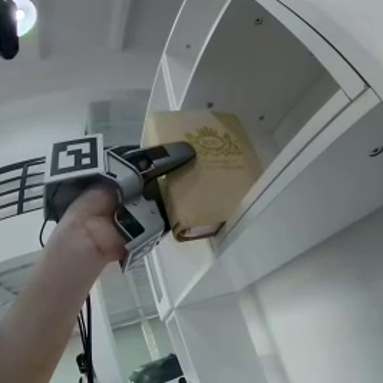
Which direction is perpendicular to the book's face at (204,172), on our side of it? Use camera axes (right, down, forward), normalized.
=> x=0.18, y=-0.56, z=-0.81
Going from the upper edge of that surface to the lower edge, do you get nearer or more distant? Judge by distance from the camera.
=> nearer
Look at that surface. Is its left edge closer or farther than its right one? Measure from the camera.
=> closer
